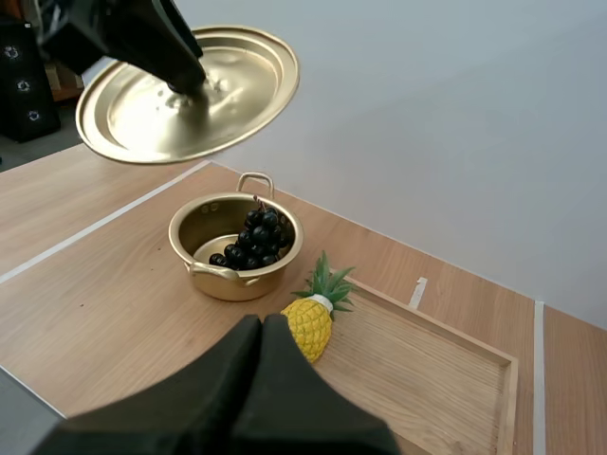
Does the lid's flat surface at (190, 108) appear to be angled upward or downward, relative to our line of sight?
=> up
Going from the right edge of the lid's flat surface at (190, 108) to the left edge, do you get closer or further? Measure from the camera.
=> further
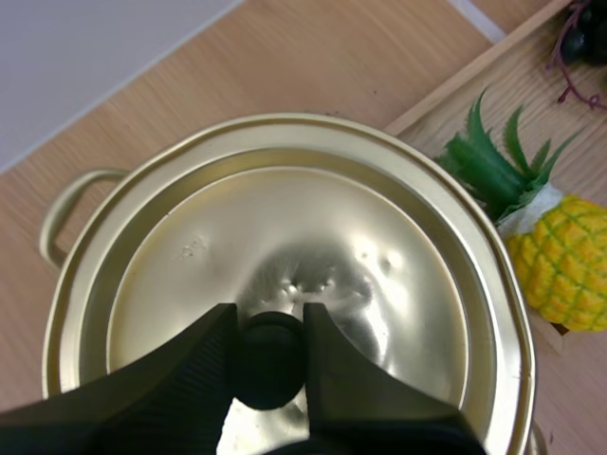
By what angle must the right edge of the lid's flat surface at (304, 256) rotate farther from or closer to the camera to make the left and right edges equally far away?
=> turn it farther from the camera by 3 degrees
